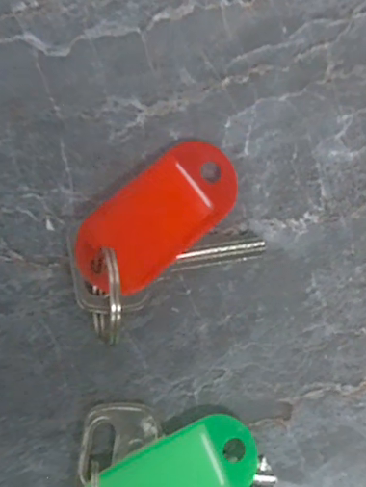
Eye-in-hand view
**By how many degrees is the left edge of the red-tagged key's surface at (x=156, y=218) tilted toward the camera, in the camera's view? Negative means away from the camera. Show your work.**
Normal (right, down, forward): (0.19, -0.19, -0.96)
Result: 9

